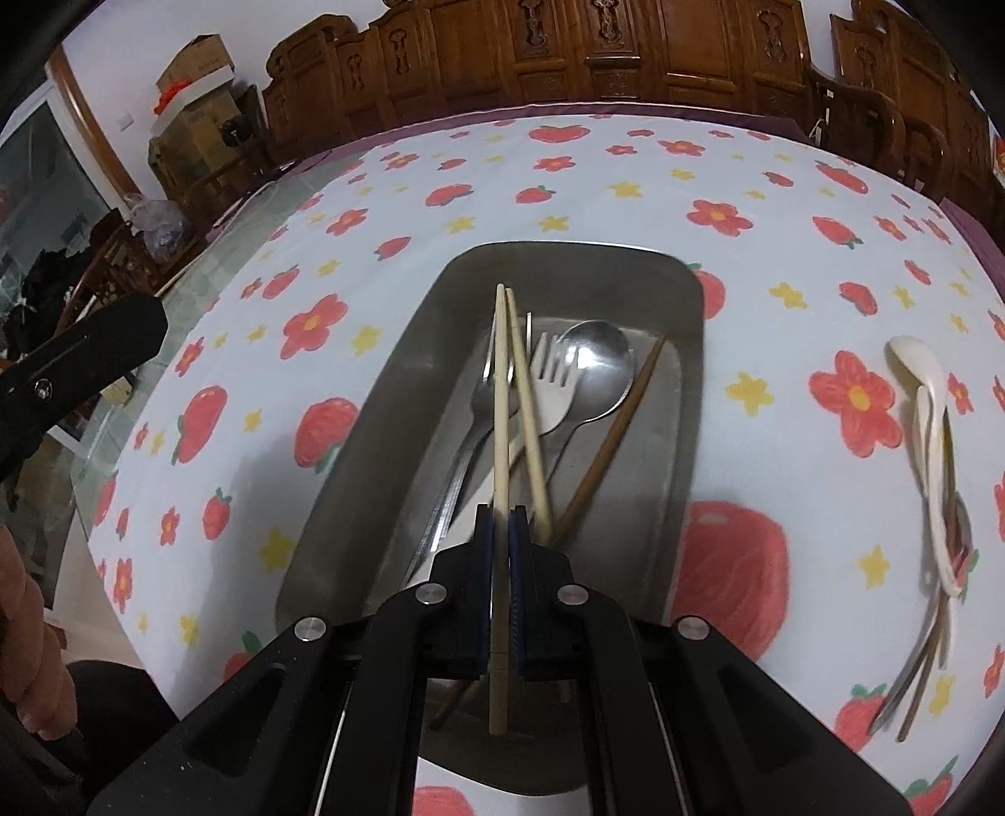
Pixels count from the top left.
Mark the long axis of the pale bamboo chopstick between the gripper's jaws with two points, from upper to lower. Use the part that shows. <501, 284> and <500, 735>
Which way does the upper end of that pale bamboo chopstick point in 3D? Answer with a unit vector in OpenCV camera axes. [0.00, -0.86, 0.52]
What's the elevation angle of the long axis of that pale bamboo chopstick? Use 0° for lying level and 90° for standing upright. 2°.
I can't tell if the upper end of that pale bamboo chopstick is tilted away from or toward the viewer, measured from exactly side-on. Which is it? Away from the viewer.
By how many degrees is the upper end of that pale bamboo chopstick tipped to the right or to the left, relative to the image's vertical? 0°.
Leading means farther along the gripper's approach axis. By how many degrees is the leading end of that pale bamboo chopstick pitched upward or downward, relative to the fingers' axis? Upward by 46°.
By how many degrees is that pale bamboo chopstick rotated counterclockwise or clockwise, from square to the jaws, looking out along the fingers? 0°.
